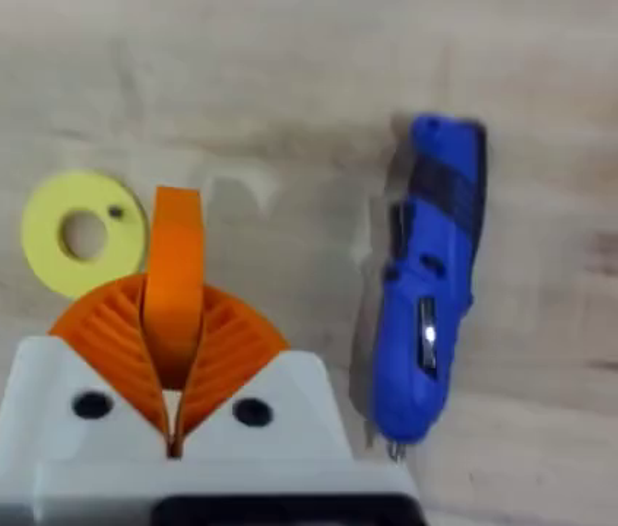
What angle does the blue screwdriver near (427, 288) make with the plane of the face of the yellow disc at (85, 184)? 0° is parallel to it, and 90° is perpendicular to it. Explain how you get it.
Ends: lower (399, 460); upper (455, 114)
Axis, upper to lower (right, down, forward): (-0.15, 0.99, 0.03)
Other normal: (0.14, 0.12, -0.98)
Result: 4 degrees

